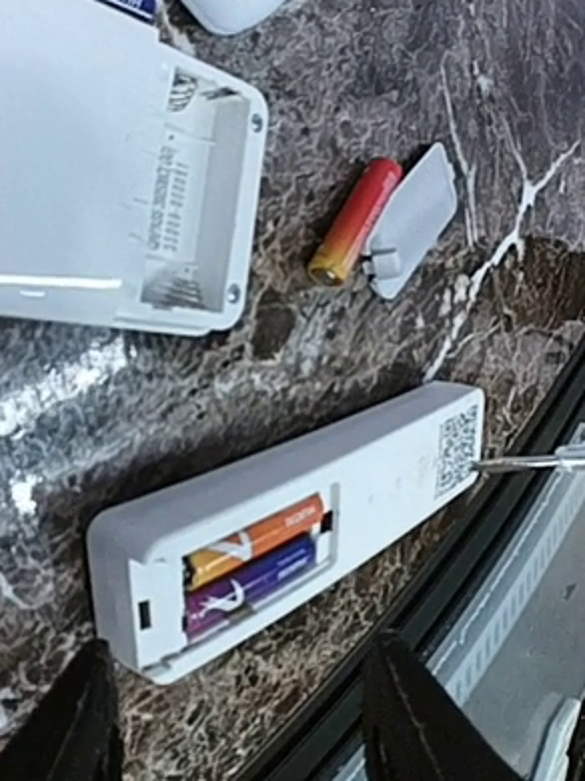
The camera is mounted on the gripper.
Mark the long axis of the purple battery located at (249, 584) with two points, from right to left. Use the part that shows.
(316, 545) and (180, 621)
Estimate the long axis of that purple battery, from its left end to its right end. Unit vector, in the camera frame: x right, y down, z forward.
x=0.63, y=-0.21, z=0.75
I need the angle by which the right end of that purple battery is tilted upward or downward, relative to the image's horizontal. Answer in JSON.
{"direction": "up", "degrees": 29}
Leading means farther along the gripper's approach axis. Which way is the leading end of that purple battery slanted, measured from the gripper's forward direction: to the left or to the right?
Right
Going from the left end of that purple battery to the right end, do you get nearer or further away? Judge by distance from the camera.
Further away
